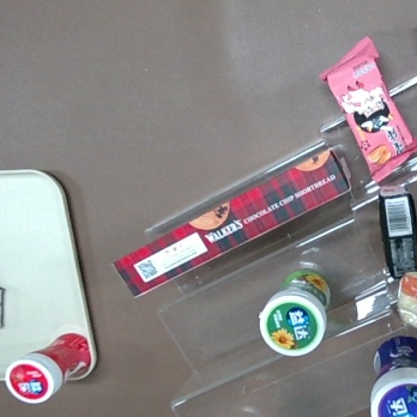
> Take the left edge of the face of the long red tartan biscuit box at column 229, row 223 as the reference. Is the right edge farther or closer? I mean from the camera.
Closer
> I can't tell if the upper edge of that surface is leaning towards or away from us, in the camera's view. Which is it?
Towards
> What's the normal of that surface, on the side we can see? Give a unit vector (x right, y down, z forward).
x=-0.30, y=0.19, z=-0.94
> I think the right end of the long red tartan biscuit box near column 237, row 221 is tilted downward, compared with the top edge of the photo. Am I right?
No
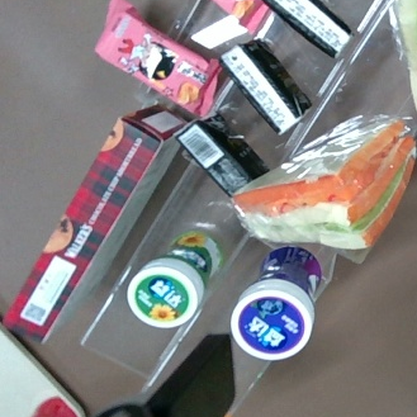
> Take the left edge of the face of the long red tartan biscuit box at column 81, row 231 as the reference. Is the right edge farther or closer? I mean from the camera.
Closer
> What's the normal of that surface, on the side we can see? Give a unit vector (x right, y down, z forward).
x=-0.28, y=0.34, z=-0.90
